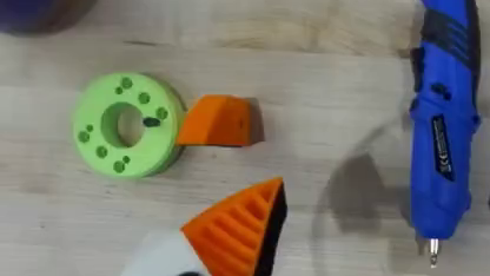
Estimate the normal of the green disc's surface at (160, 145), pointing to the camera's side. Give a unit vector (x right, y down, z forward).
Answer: x=-0.34, y=-0.03, z=-0.94
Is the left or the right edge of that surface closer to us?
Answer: the right edge
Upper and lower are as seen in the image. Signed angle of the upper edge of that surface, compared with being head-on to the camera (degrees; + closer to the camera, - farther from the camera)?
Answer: -1
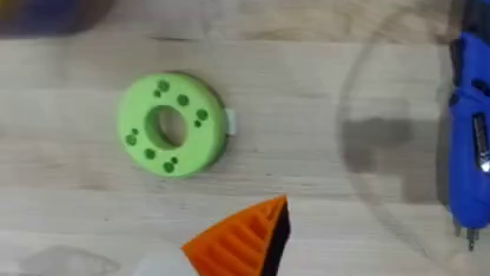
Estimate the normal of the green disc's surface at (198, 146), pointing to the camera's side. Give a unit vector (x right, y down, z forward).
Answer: x=-0.37, y=0.16, z=-0.92
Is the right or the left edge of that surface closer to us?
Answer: the right edge
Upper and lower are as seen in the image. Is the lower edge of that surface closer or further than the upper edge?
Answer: further
